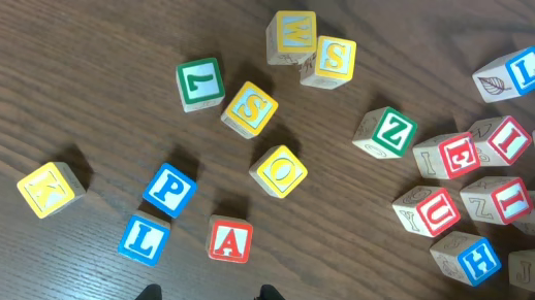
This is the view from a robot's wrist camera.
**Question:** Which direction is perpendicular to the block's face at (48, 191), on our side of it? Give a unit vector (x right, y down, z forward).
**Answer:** x=0.27, y=-0.06, z=-0.96

